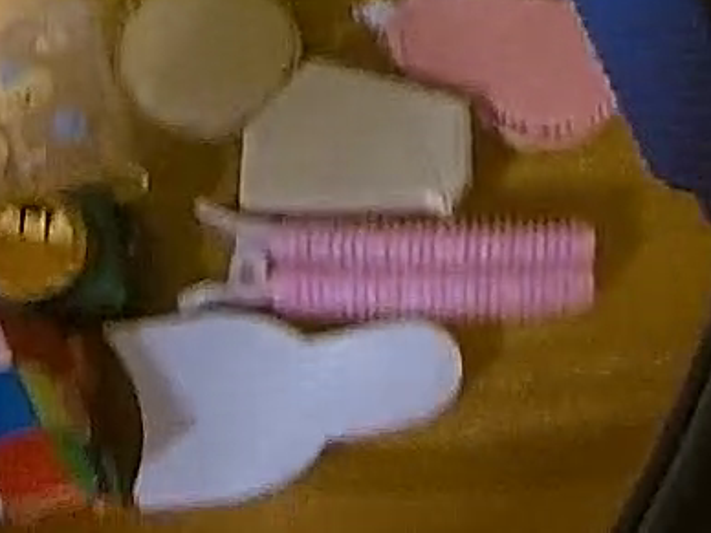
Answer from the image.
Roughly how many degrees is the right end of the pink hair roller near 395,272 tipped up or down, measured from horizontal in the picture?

1 degree down

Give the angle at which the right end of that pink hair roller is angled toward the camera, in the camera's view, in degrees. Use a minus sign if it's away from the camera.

2

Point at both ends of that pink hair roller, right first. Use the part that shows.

598,269 and 192,258

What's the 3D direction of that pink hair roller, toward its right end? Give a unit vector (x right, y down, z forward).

x=1.00, y=0.08, z=-0.06

